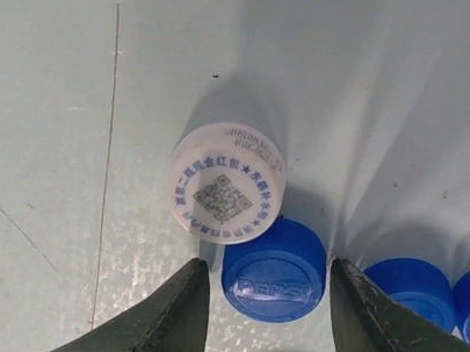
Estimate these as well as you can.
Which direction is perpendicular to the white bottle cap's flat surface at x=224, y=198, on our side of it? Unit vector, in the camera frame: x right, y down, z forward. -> (-0.12, 0.50, -0.86)
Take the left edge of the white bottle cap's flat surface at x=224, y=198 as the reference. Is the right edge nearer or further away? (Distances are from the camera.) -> Nearer.
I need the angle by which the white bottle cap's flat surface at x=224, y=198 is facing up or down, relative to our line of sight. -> Down by 33 degrees.
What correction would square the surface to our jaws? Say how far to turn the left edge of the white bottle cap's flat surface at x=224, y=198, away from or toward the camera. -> Turn it toward the camera by 3 degrees.
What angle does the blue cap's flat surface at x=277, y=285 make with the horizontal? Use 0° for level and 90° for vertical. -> 6 degrees.
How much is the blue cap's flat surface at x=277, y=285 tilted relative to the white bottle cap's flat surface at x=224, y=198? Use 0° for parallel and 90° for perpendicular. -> 6 degrees.
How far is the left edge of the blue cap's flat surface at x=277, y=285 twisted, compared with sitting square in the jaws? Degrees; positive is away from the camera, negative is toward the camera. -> 1
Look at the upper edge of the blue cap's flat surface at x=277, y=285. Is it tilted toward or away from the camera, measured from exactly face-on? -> Toward the camera.
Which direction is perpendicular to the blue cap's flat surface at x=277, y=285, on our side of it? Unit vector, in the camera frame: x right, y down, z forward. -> (-0.09, 0.40, -0.91)
